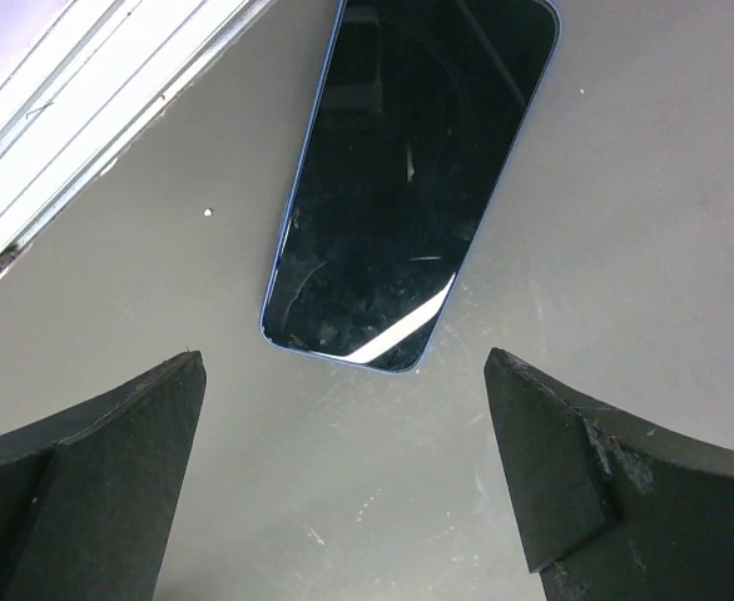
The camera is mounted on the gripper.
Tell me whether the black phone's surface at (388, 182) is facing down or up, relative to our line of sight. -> Down.
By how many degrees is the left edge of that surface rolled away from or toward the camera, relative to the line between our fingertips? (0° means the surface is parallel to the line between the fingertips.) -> 1 degree toward the camera.
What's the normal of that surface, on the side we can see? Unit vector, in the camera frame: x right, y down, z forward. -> [0.05, 0.44, -0.90]
